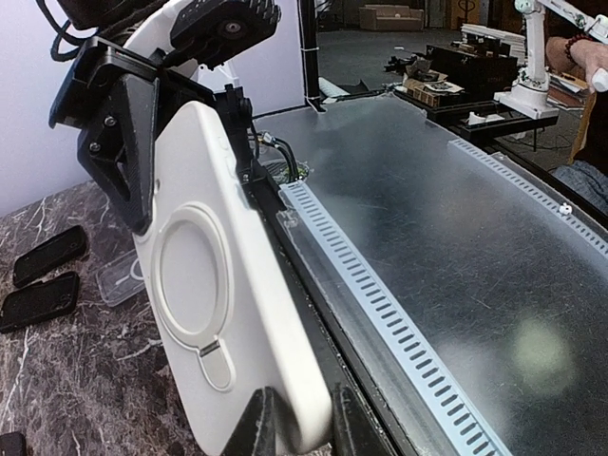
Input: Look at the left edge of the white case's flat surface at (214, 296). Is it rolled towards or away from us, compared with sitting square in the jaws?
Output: away from us
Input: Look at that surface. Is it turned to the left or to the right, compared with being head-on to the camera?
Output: to the left
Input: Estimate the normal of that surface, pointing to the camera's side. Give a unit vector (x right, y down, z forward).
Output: x=-0.57, y=-0.08, z=-0.82
